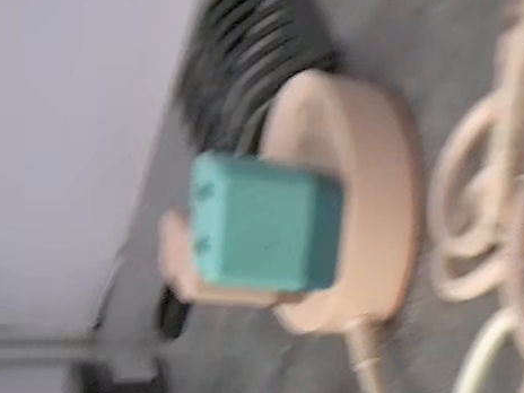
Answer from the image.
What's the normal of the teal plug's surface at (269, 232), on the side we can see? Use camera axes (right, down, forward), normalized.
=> x=0.32, y=0.19, z=-0.93
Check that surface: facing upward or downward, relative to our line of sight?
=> Downward
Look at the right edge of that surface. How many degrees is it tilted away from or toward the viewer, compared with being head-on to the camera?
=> Away from the viewer by 20 degrees
